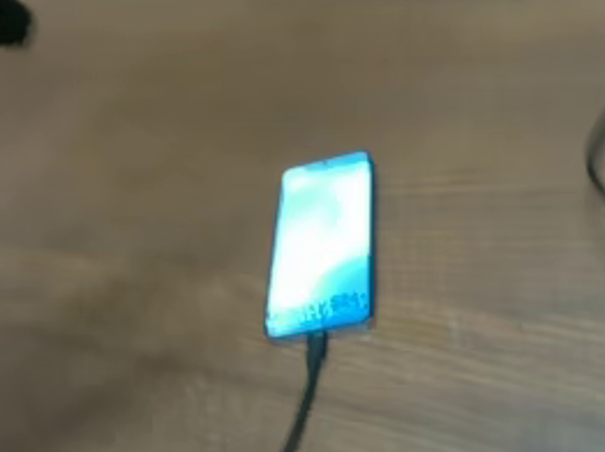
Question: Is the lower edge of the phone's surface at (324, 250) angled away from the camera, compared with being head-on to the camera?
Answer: no

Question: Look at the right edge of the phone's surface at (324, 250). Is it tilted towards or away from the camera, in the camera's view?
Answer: towards the camera

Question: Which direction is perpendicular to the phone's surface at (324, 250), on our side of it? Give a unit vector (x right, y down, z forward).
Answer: [-0.37, -0.65, -0.66]

